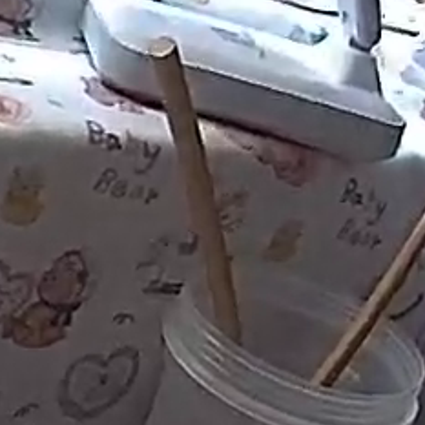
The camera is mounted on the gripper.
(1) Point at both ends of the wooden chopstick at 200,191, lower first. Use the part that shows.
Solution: 230,344 and 162,41
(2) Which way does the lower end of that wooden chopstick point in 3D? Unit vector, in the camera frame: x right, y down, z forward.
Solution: [0.17, 0.70, 0.69]
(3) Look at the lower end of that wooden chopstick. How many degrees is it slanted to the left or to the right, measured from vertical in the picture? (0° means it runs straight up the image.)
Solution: 13° to the right
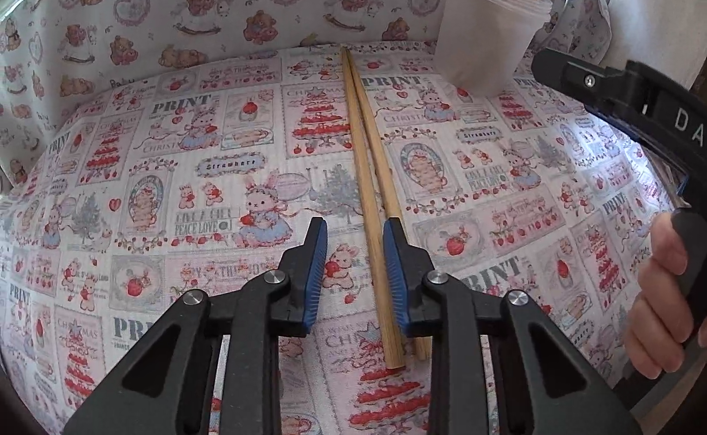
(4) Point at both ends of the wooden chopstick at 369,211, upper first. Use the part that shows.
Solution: 343,51 and 392,369
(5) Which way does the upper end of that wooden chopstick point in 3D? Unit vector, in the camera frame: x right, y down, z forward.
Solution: [-0.11, -0.90, 0.42]
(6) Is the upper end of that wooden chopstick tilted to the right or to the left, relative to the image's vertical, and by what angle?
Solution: 9° to the left
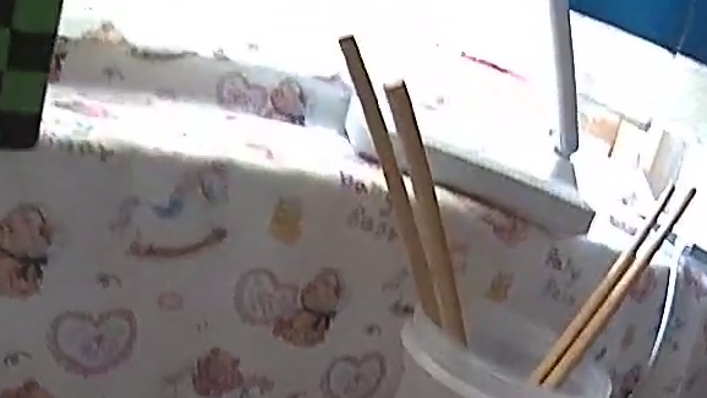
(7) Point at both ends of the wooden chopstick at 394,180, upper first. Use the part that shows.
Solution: 345,35 and 434,327
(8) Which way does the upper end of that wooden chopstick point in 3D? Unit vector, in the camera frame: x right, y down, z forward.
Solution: [-0.28, -0.93, -0.23]
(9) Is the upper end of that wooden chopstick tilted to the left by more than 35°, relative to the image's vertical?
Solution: No
